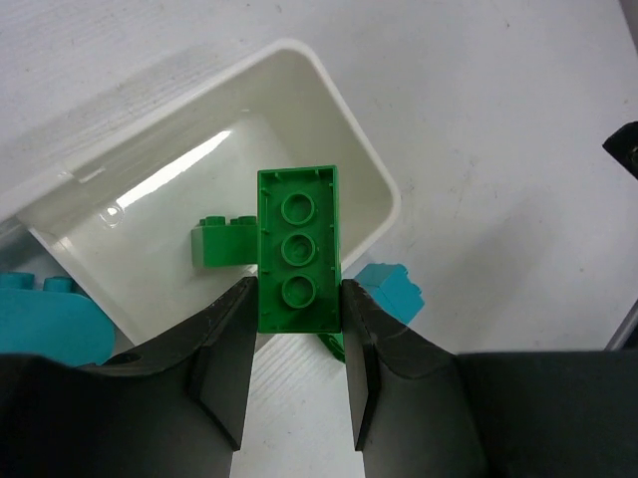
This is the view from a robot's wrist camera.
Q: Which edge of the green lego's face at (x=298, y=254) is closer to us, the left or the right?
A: Right.
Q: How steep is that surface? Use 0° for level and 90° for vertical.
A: 34 deg.
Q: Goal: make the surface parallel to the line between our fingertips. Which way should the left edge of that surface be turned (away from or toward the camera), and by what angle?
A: Turn it toward the camera by 7 deg.
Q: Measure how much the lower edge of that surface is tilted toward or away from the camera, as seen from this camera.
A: Toward by 6 deg.
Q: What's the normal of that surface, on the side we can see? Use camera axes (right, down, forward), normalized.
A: (-0.13, -0.15, -0.98)
